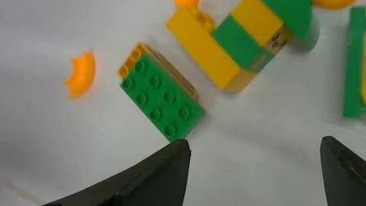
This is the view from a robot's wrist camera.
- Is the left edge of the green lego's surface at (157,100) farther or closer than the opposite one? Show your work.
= Normal (right, down, forward): (-0.50, -0.07, -0.86)
Result: farther
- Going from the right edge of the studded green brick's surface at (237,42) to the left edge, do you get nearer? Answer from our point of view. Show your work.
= Normal (right, down, forward): (-0.54, -0.02, -0.84)
Result: no
